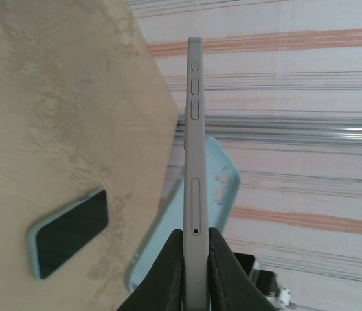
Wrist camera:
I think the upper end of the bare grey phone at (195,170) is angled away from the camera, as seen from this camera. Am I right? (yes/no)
yes
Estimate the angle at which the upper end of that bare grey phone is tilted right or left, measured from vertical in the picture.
0°
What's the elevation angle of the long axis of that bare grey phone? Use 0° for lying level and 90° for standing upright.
11°
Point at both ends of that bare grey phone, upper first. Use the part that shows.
(195,37) and (195,310)
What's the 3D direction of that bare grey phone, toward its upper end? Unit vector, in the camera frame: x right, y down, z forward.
x=0.03, y=-0.86, z=0.51
